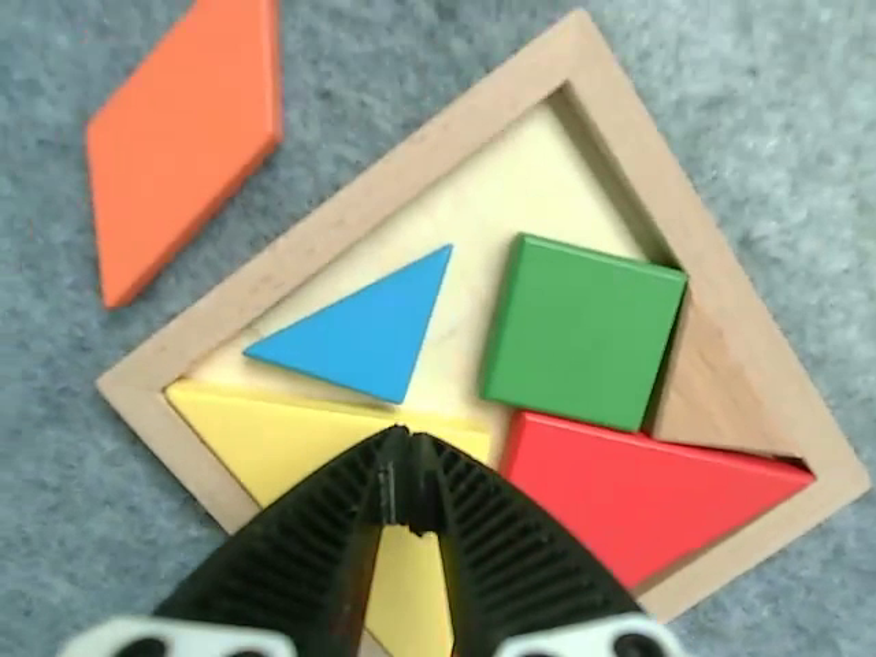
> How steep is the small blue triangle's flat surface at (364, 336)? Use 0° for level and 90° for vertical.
4°
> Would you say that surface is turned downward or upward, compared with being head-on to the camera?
Down
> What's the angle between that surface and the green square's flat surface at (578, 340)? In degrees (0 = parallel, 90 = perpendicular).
3°
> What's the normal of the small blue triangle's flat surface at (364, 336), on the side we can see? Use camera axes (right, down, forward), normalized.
x=0.05, y=0.14, z=-0.99
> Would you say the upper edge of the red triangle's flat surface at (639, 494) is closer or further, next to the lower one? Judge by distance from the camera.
Closer
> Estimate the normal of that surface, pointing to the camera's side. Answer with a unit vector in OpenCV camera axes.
x=0.04, y=0.23, z=-0.97
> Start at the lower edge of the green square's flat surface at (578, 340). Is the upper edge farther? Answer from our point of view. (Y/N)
N
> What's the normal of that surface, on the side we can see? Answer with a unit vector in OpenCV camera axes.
x=0.03, y=0.19, z=-0.98
